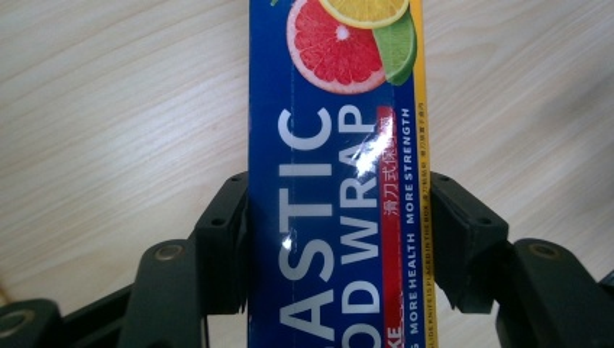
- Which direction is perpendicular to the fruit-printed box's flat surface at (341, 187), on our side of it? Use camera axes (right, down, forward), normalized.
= x=0.01, y=-0.11, z=-0.99
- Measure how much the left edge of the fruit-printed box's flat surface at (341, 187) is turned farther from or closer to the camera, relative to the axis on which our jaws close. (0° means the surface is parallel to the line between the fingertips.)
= 1° closer to the camera
